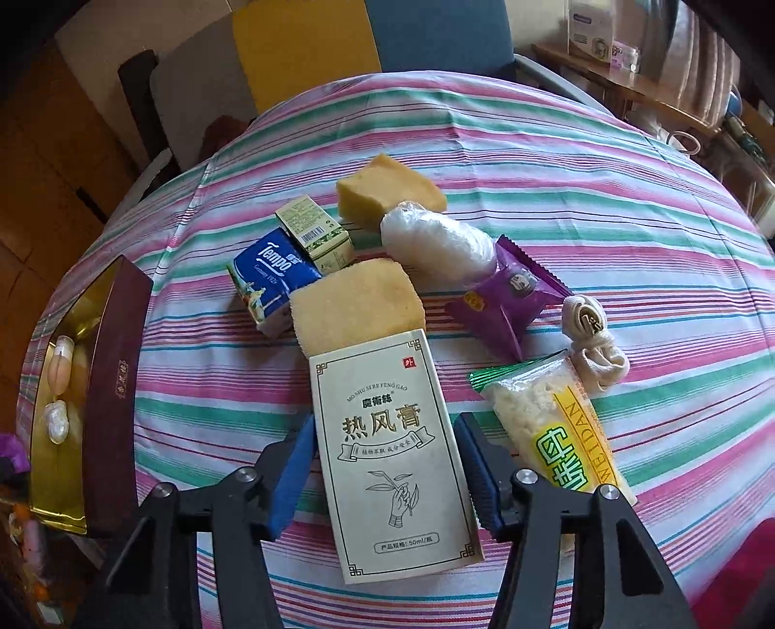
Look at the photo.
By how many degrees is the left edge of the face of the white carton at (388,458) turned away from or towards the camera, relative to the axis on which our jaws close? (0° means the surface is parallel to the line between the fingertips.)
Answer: 13° away from the camera
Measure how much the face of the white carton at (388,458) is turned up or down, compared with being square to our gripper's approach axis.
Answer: 41° up
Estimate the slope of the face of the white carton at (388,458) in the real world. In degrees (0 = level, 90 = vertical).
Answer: 3°
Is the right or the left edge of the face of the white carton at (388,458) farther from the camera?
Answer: the left edge
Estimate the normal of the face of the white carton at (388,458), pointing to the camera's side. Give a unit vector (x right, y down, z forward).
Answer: [-0.21, -0.50, -0.84]
